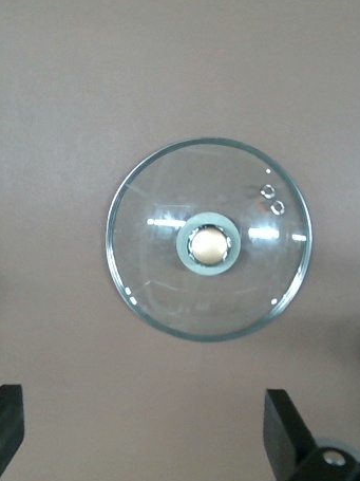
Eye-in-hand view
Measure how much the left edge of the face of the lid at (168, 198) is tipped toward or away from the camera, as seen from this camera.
Away from the camera by 3 degrees
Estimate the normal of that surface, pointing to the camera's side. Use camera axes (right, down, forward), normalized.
(-0.03, 0.09, -1.00)
